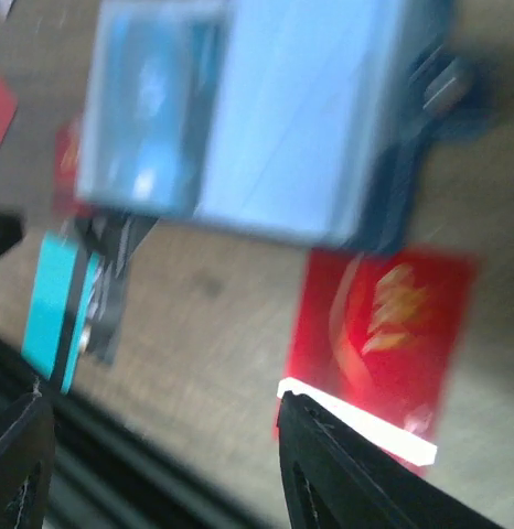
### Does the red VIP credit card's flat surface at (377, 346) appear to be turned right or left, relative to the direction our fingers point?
left

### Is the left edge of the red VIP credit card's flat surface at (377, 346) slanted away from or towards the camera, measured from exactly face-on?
away

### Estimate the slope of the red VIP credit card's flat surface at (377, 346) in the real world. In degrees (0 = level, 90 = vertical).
0 degrees

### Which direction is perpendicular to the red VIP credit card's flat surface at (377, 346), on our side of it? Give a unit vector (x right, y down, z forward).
[-0.45, 0.02, -0.89]

